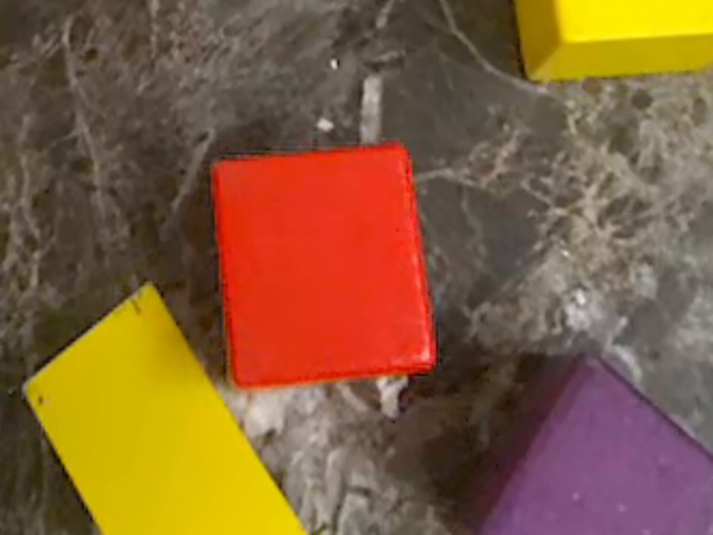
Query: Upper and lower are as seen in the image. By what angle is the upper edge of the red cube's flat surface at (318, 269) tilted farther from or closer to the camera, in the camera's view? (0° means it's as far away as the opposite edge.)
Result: farther by 3 degrees
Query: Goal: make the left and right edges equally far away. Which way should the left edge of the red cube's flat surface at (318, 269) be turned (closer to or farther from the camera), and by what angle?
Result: turn it farther from the camera by 3 degrees
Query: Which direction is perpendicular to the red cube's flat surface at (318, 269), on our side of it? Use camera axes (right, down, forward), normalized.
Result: x=0.08, y=-0.05, z=-1.00
